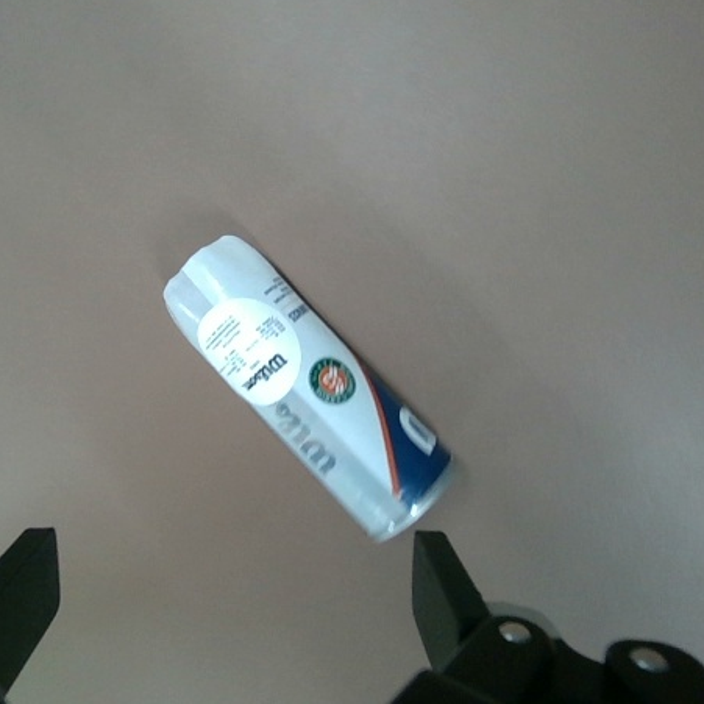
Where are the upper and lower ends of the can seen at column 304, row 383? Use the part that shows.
column 188, row 260 and column 424, row 512

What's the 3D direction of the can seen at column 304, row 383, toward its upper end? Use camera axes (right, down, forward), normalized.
(-0.68, -0.73, -0.06)

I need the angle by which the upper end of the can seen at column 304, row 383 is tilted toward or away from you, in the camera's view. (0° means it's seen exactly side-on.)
3 degrees toward.

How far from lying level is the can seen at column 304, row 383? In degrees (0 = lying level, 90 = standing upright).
1 degree.

